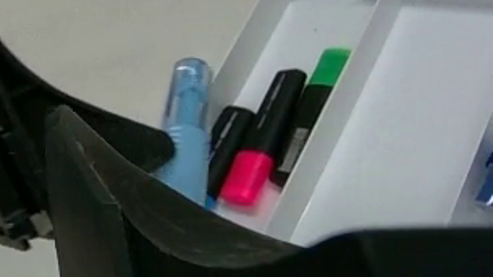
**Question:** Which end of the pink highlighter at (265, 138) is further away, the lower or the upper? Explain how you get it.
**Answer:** Ends: upper (295, 68); lower (235, 207)
Axis, lower to upper (right, down, forward): [0.36, -0.82, 0.44]
Result: The upper end

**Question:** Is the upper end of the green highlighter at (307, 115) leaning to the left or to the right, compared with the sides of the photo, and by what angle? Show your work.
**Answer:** Ends: upper (336, 45); lower (278, 185)
Result: To the right by 23°

